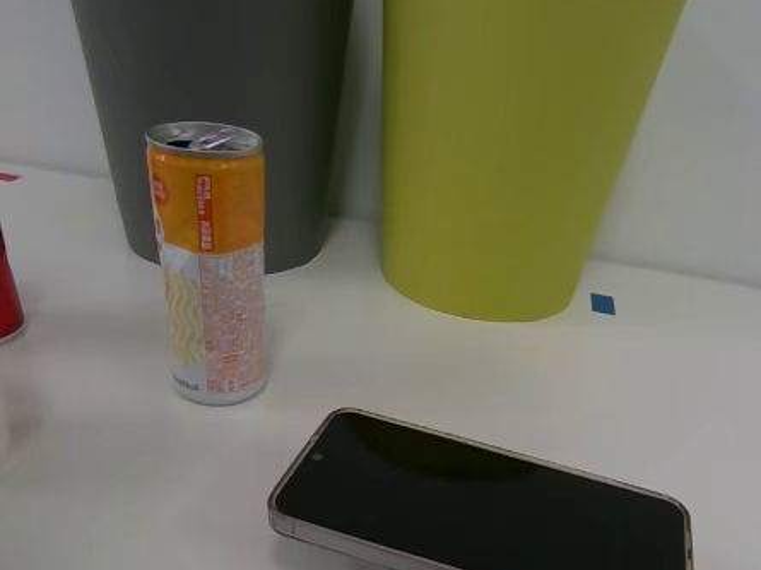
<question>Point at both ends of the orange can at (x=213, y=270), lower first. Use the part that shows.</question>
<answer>(x=226, y=403) and (x=199, y=122)</answer>
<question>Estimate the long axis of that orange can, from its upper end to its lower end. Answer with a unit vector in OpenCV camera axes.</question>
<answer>(-0.06, 0.91, 0.40)</answer>
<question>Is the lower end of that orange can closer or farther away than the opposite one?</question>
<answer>farther away</answer>
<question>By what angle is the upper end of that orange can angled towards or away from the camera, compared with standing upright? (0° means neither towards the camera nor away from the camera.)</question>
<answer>0°</answer>
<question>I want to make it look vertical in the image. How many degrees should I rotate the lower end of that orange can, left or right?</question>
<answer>turn it left by 5°</answer>
